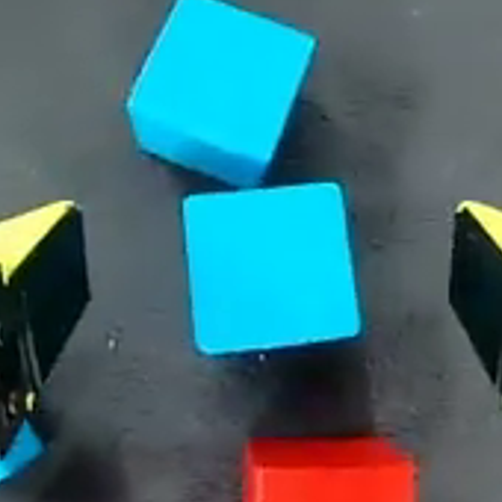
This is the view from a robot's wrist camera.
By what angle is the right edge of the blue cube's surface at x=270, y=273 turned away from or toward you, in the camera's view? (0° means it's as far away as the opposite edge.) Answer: away by 4°
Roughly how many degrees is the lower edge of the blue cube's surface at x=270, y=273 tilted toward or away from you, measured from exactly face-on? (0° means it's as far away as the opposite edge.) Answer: toward by 4°
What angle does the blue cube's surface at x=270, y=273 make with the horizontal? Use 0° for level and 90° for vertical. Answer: 1°
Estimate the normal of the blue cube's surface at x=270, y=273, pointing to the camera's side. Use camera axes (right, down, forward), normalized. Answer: x=0.04, y=-0.11, z=-0.99
